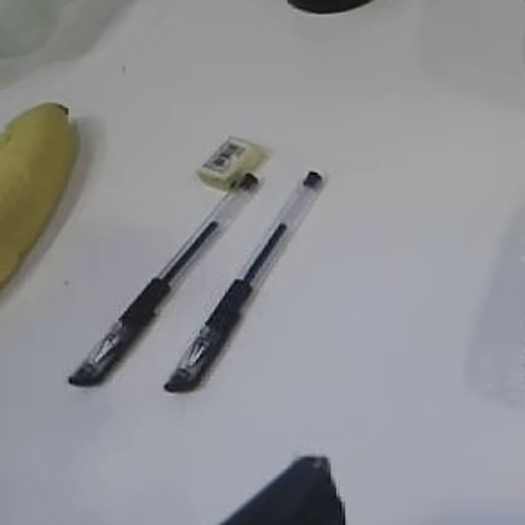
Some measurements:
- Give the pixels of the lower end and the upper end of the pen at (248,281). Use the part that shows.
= (175,394) and (317,174)
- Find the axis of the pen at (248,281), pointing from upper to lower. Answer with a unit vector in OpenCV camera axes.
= (-0.45, 0.75, -0.48)
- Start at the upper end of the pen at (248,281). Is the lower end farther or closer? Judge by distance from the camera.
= Closer
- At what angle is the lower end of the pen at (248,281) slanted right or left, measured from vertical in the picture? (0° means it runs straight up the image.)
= Left by 33°
